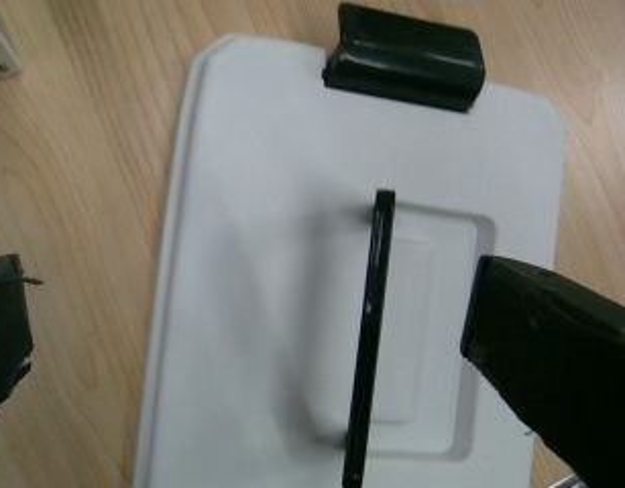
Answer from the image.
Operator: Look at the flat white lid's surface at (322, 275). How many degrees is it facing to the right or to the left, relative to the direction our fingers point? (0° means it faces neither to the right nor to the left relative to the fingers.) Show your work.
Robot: Normal (right, down, forward): x=0.38, y=0.01, z=-0.92
Fingers: x=-0.22, y=-0.31, z=0.93
Result: right by 10°
